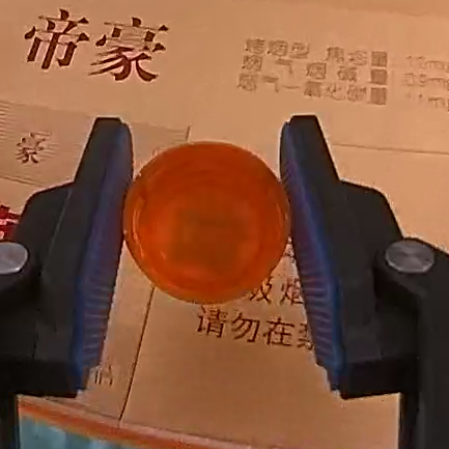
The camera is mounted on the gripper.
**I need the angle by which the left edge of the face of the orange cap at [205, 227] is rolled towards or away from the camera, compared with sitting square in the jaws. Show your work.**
Normal (right, down, forward): [-0.03, 0.12, -0.99]
Line between the fingertips: [1.00, 0.00, 0.03]
Result: away by 3°

